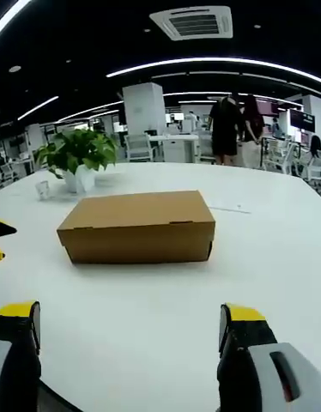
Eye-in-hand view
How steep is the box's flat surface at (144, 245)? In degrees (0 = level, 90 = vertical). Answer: 89 degrees
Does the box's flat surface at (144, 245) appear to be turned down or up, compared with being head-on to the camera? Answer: down
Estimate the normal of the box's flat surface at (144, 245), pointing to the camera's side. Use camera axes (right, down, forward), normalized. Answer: (0.02, 0.44, -0.90)
